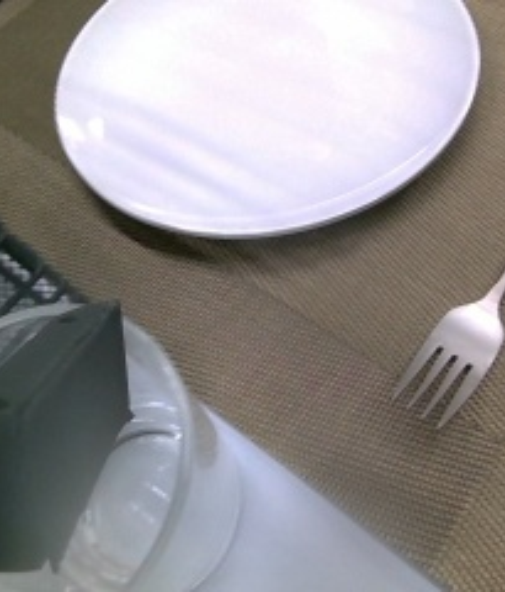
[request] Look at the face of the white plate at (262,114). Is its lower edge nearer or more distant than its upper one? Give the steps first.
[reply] Normal (right, down, forward): [-0.16, -0.45, -0.88]
Result: nearer
